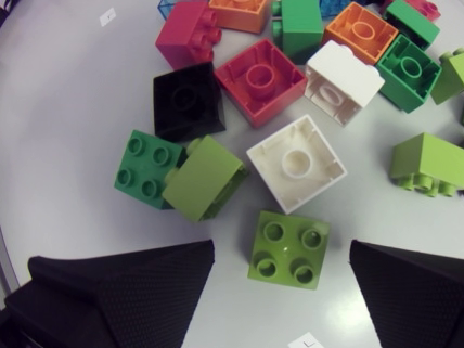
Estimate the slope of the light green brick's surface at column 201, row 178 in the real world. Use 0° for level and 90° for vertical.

1 degree

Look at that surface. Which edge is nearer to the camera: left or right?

the right edge

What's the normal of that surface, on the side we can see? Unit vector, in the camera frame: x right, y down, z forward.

[-0.17, -0.10, -0.98]

